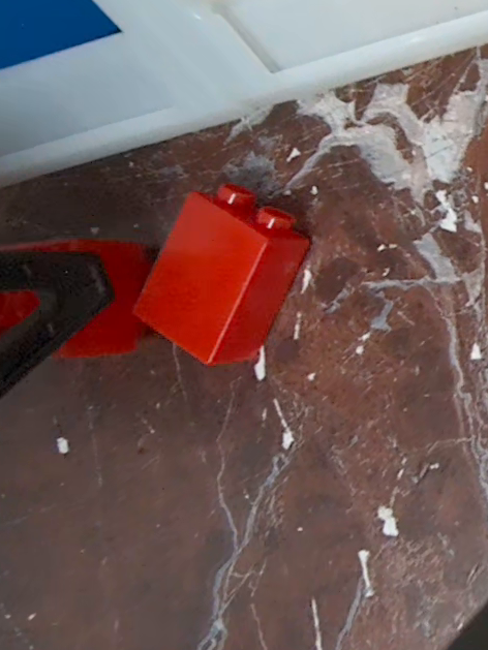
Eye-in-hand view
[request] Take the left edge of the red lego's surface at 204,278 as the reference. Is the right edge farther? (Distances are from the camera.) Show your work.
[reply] Normal (right, down, forward): (-0.72, 0.03, -0.70)
Result: no
